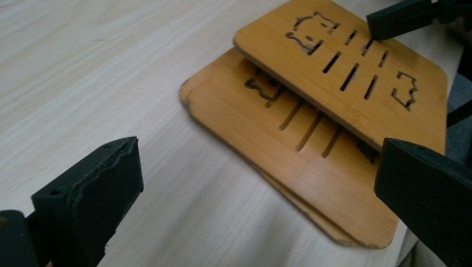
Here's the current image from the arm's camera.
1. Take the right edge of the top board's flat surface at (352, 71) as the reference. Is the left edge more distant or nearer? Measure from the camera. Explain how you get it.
Normal (right, down, forward): [0.25, -0.52, -0.82]
Result: nearer
